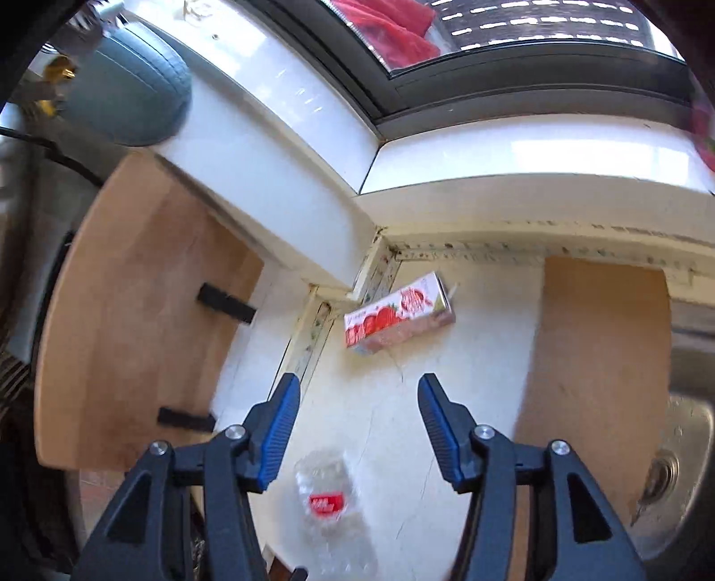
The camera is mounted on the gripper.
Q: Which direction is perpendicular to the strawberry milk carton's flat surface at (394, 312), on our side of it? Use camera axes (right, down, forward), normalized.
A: x=-0.59, y=-0.45, z=-0.68
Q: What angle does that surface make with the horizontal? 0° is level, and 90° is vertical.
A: 1°
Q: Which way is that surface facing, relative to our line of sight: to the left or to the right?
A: To the left
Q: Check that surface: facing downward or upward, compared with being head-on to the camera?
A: Upward
